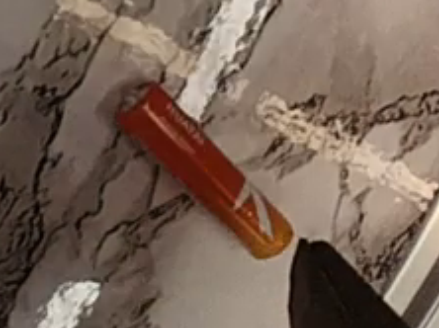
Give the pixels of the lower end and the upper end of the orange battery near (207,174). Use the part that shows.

(283,250) and (133,97)

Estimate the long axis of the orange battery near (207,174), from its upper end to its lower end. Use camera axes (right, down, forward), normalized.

x=0.62, y=0.65, z=0.43

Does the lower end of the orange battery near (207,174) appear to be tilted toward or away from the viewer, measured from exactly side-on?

Away from the viewer

